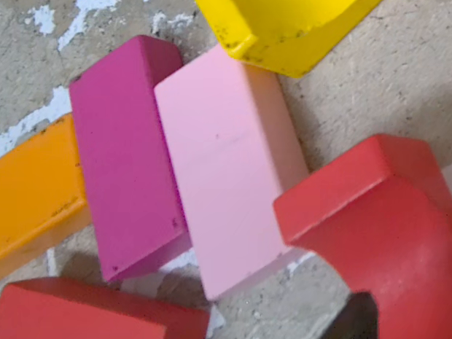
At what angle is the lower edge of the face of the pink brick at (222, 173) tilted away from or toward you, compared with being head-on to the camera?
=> Toward by 5°
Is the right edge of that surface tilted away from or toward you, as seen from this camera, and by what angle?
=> Toward by 43°
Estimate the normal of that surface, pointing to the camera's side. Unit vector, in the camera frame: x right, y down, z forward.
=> [-0.67, -0.06, -0.74]
